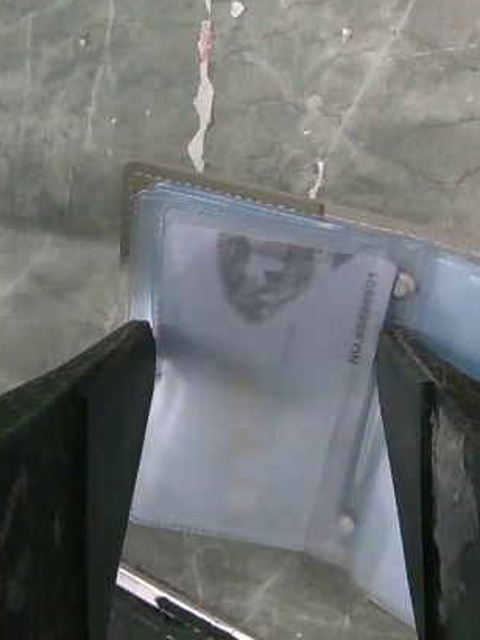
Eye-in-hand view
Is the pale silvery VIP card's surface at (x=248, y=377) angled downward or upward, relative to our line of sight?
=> Downward
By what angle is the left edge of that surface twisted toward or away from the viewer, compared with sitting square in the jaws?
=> 4° away from the viewer
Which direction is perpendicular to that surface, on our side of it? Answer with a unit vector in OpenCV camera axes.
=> x=-0.14, y=0.46, z=-0.88
